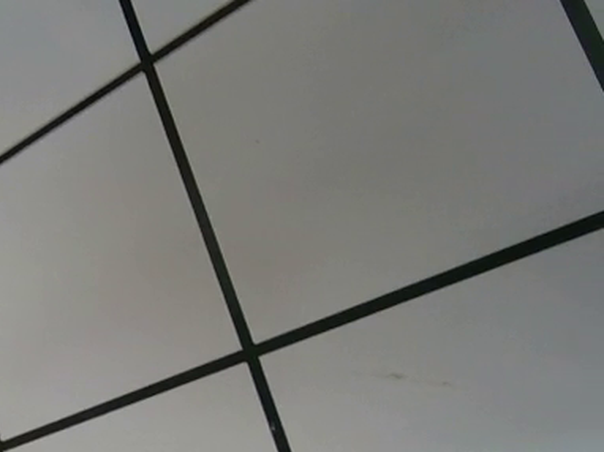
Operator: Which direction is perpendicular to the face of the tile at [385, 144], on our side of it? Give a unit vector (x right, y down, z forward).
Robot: x=-0.21, y=-0.22, z=-0.95
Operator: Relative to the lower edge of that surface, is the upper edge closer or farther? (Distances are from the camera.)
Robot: farther
